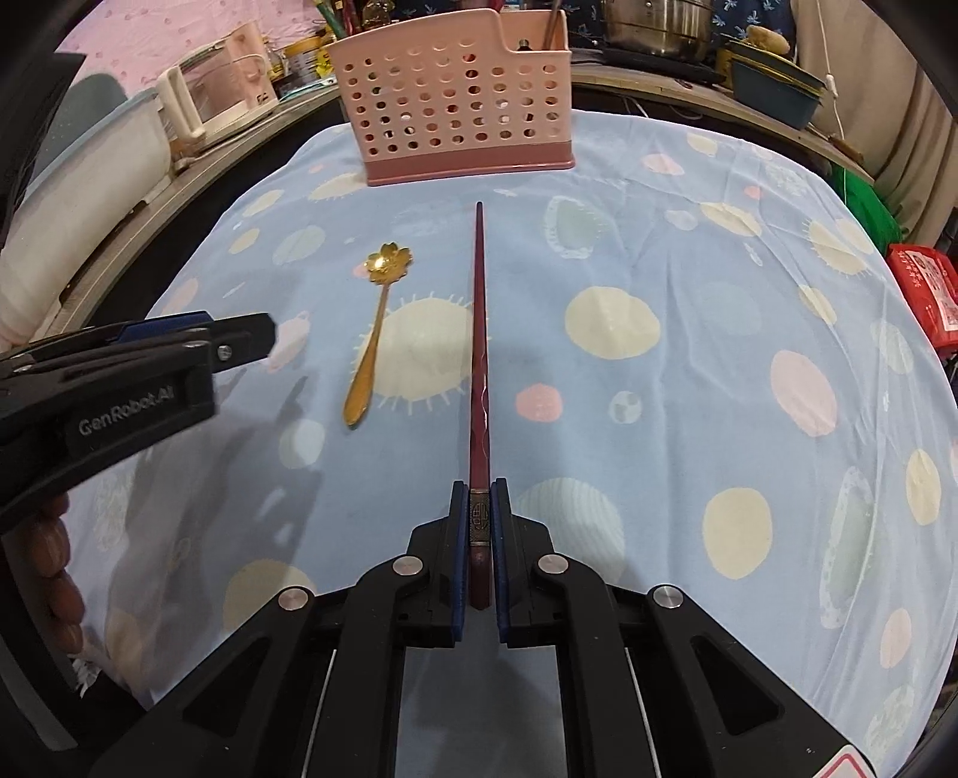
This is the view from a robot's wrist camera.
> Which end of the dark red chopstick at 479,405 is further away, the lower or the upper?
upper
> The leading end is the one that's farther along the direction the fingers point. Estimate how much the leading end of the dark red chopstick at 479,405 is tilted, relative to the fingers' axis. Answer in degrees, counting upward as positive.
41
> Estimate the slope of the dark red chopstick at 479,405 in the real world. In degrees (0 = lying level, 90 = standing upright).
3°
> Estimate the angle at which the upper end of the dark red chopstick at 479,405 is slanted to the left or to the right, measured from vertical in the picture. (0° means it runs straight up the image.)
0°
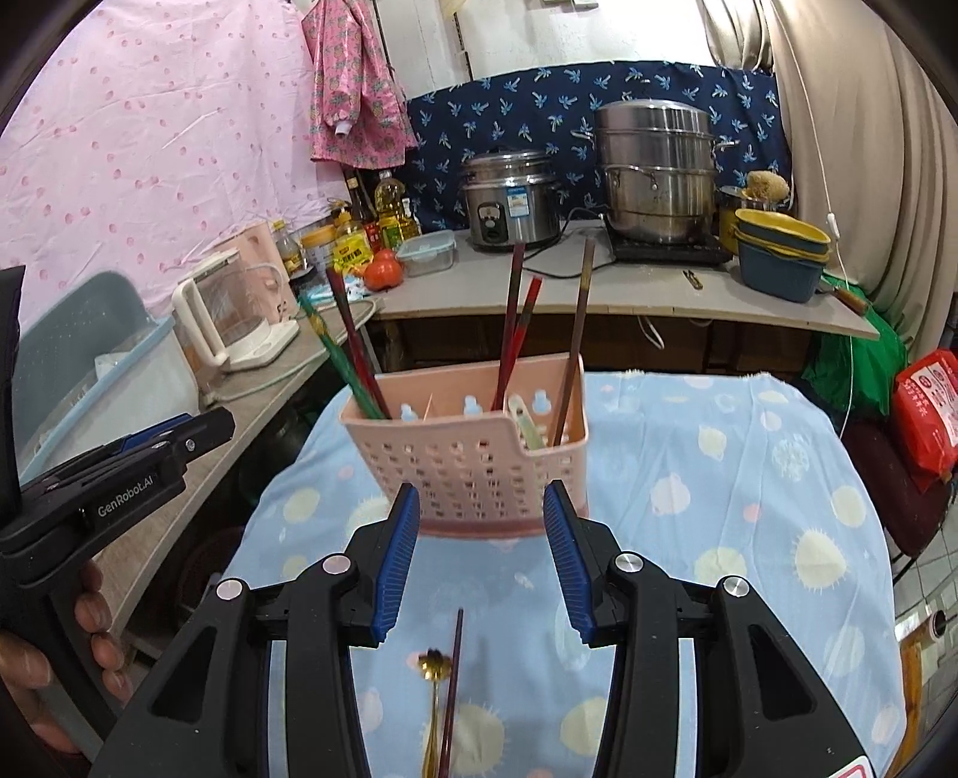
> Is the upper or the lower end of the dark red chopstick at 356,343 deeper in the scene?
lower
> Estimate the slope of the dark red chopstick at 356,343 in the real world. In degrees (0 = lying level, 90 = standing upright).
75°
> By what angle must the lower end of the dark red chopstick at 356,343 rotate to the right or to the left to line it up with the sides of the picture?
turn it left by 19°
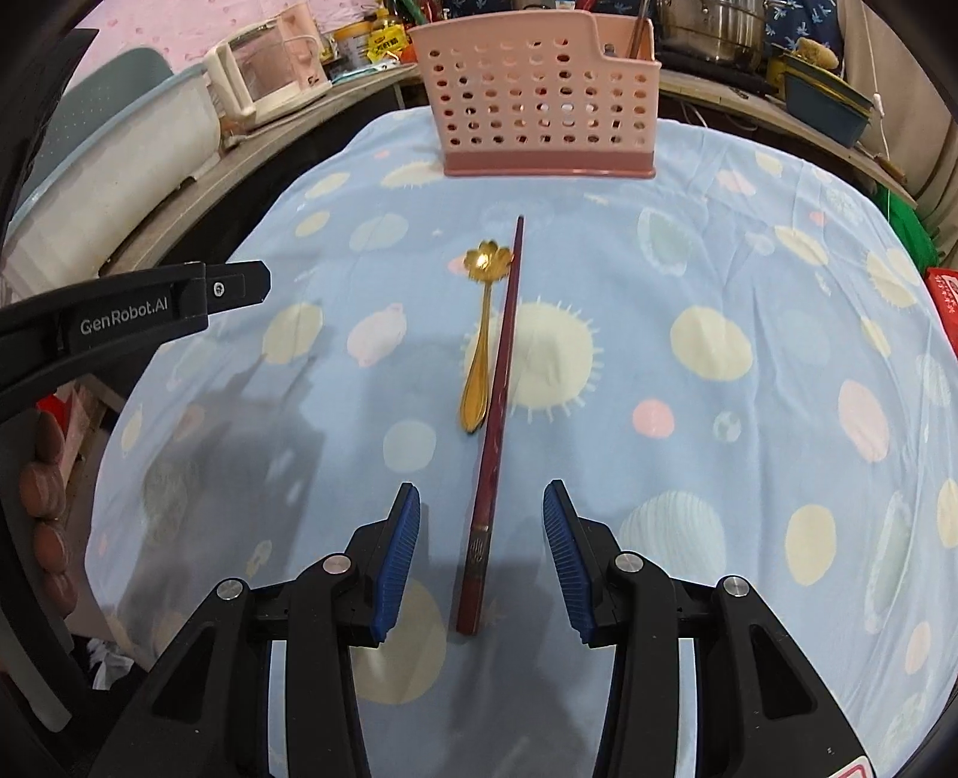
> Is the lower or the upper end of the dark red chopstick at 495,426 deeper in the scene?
upper
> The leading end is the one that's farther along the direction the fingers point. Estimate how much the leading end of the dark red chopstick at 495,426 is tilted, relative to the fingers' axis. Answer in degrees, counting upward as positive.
44
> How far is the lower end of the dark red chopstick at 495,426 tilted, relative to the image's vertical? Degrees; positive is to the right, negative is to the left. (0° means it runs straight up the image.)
-7
